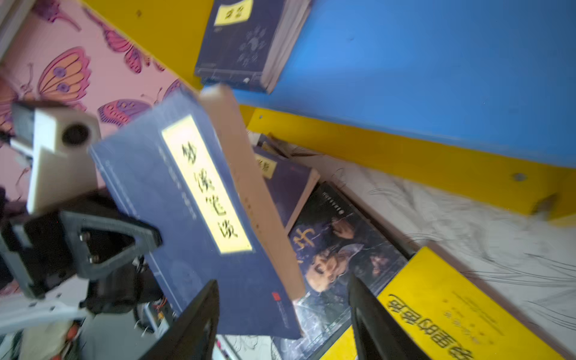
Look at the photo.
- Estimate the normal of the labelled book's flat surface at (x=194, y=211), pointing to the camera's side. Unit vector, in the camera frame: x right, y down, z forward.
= (-0.27, 0.37, -0.89)
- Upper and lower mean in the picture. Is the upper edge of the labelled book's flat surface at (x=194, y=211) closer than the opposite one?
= yes
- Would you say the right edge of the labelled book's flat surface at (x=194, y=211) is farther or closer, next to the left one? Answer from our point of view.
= closer
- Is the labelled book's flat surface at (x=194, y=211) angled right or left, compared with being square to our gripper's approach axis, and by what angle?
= 18 degrees left
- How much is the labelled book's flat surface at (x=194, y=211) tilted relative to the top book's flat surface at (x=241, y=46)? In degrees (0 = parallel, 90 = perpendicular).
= 31 degrees
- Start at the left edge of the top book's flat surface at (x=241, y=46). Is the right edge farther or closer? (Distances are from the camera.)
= closer
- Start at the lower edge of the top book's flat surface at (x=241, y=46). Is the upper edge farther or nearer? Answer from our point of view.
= farther
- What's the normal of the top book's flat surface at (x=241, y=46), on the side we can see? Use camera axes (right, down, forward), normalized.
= (-0.57, -0.07, -0.82)
